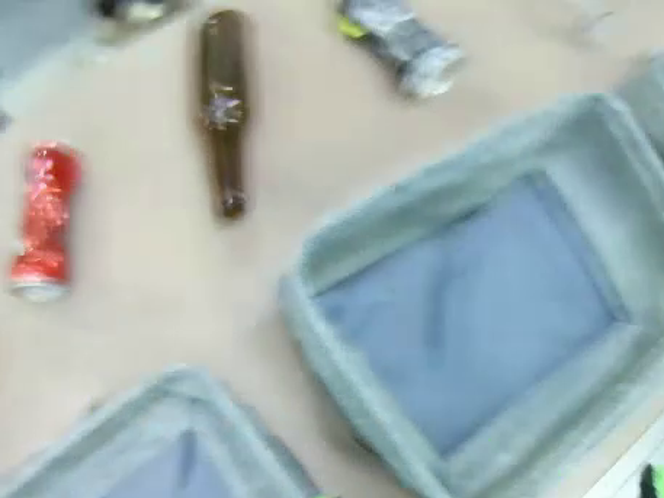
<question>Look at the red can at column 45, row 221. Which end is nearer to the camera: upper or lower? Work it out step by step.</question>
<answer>Ends: upper column 59, row 143; lower column 37, row 299
Axis, lower to upper (right, down, forward): [-0.09, -0.92, 0.39]
Result: the lower end</answer>
